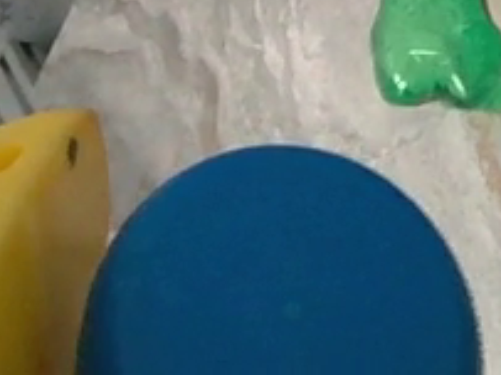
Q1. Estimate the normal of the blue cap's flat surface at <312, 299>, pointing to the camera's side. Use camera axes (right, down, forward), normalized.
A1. x=-0.07, y=-0.38, z=-0.92

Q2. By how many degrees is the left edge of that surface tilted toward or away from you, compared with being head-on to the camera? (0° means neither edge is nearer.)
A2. 1° away

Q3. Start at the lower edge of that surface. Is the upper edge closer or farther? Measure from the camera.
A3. Farther

